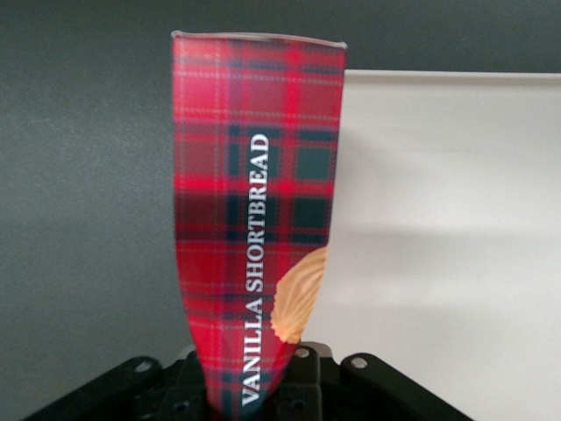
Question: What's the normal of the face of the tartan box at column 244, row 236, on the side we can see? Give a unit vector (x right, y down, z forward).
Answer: (0.06, 0.16, -0.99)

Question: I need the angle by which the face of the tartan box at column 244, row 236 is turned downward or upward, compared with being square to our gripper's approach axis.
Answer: 0 degrees

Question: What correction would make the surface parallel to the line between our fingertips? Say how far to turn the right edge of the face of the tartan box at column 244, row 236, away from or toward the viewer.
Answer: turn it 3 degrees toward the viewer

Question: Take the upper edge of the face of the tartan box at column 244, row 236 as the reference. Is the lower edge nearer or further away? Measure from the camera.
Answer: further away

